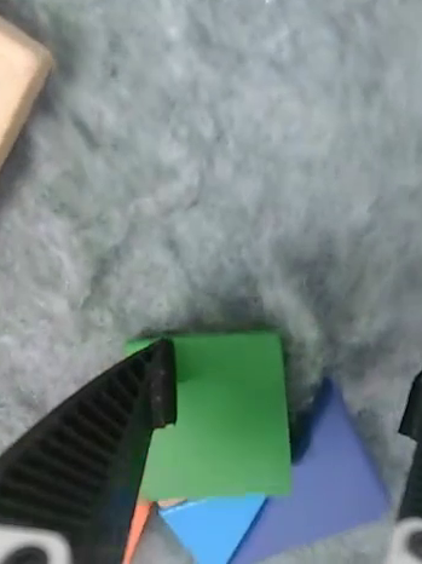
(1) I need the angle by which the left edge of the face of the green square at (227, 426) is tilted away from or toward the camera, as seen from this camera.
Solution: 3° away from the camera.
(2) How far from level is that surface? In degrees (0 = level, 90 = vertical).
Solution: 15°.
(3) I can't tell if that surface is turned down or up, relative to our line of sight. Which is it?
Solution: Down.
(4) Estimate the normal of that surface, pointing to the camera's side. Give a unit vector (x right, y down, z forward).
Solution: [-0.07, 0.19, -0.98]
